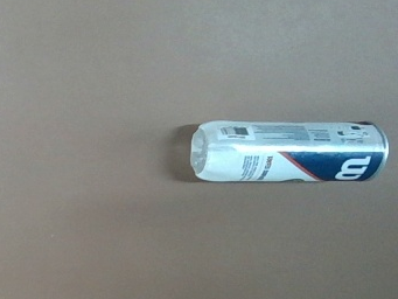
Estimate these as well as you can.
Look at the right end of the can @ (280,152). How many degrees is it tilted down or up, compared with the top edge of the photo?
Up by 2 degrees
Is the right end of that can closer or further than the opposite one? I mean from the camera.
Further
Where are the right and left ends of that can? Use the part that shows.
(388,149) and (191,154)
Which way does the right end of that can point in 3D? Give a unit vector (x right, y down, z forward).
(0.94, -0.01, 0.35)
